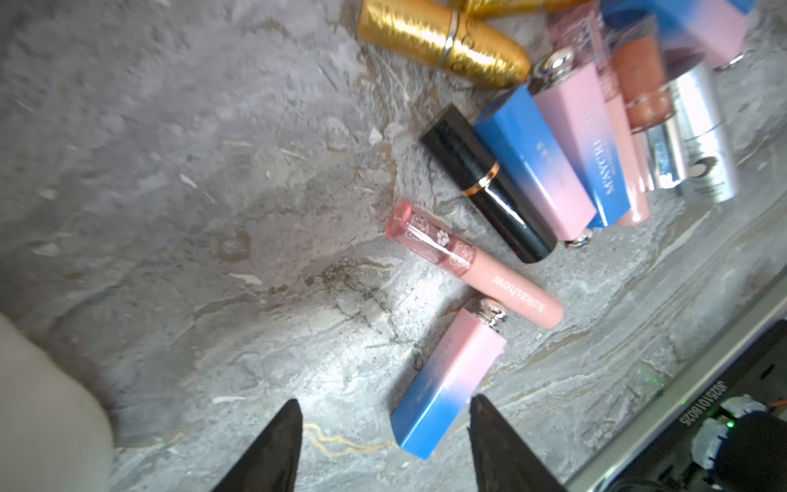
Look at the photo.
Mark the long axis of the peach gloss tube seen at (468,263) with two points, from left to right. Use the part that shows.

(391,215) and (559,321)

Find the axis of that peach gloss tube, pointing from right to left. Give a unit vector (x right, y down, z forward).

(-0.83, -0.47, -0.29)

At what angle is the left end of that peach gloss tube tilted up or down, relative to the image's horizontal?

32° up

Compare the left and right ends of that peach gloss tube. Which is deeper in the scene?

the right end

